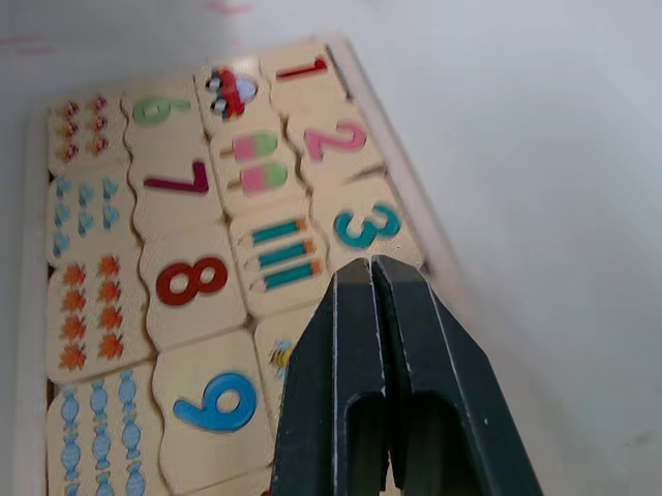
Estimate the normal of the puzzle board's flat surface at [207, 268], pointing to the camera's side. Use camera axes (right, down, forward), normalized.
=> x=-0.04, y=-0.45, z=-0.89
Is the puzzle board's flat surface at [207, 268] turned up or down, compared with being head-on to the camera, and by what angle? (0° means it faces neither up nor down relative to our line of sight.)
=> 25 degrees up
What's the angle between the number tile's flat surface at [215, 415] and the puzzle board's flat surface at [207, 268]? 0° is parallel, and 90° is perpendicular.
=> 0 degrees
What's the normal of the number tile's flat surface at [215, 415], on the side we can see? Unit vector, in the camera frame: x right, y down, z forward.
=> x=-0.04, y=-0.44, z=-0.89
